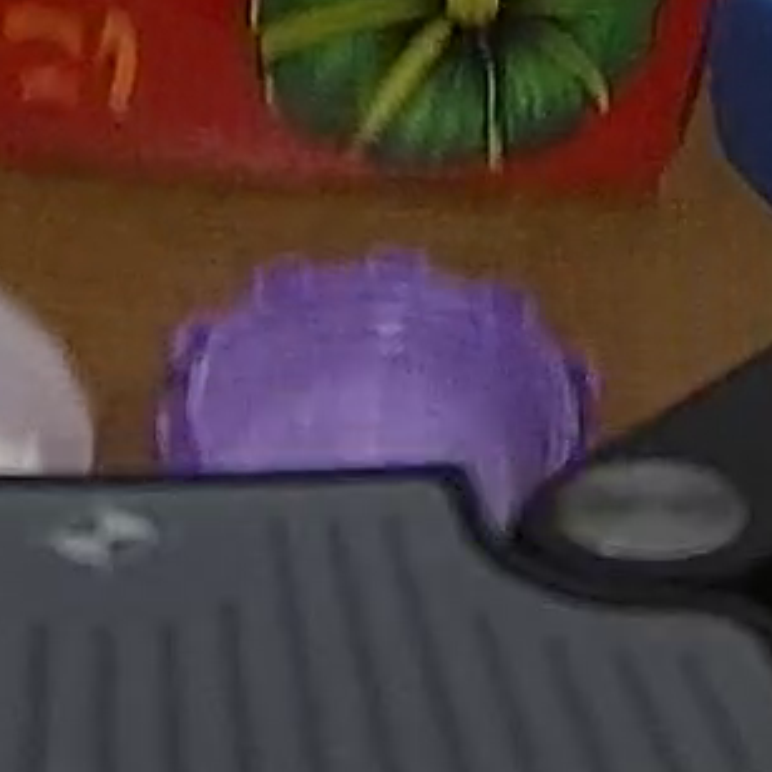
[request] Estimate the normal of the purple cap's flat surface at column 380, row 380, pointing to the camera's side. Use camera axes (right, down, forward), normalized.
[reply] [0.11, -0.67, -0.73]
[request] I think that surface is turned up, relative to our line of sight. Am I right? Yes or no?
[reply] Yes
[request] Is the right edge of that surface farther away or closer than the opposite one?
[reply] Farther away
